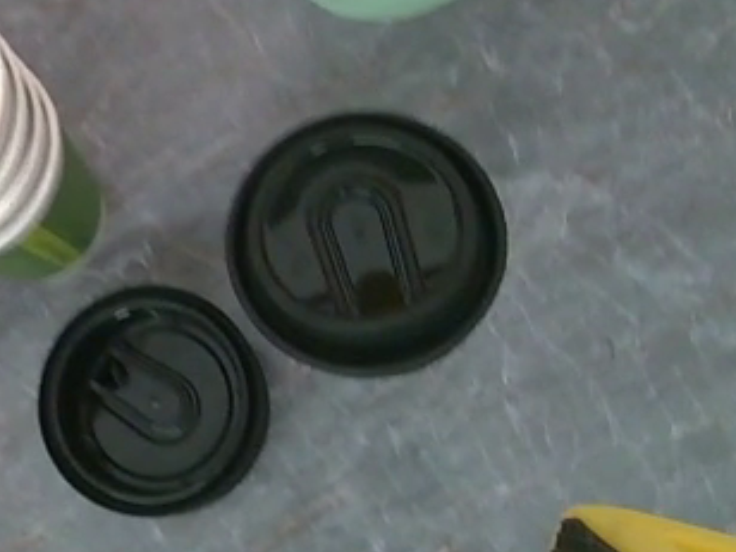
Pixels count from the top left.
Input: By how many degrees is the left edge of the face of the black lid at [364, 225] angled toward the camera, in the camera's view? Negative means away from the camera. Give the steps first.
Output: Normal (right, down, forward): x=-0.11, y=-0.18, z=-0.98
Result: -7
